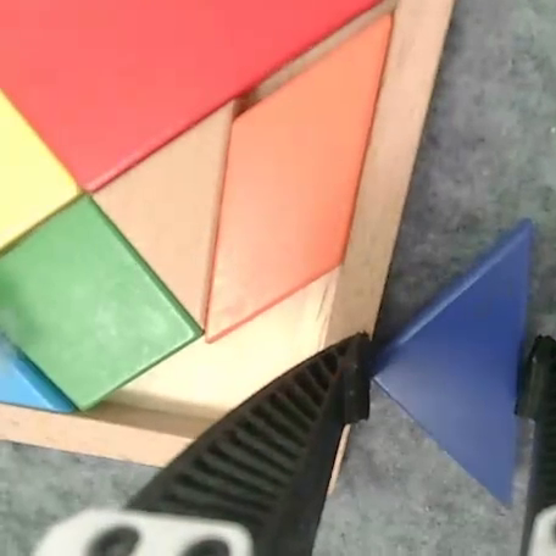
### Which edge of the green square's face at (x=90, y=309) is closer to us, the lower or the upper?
upper

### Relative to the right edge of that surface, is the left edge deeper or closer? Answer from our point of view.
deeper

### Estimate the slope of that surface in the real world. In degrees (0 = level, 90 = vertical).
2°

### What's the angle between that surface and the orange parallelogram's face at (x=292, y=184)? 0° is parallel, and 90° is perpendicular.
1°

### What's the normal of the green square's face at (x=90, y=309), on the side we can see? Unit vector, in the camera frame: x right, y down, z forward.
x=-0.25, y=0.33, z=-0.91

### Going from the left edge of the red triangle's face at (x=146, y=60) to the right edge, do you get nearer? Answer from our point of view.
yes

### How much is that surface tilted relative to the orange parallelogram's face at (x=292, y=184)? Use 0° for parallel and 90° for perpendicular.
1°

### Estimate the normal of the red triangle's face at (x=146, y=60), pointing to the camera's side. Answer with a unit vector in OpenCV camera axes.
x=-0.26, y=0.33, z=-0.91

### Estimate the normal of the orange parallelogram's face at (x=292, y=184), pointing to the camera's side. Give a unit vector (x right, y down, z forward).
x=-0.25, y=0.34, z=-0.90

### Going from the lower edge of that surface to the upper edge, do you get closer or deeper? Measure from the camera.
closer

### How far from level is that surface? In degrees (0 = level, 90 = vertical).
2°

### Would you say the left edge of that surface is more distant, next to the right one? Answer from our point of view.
yes

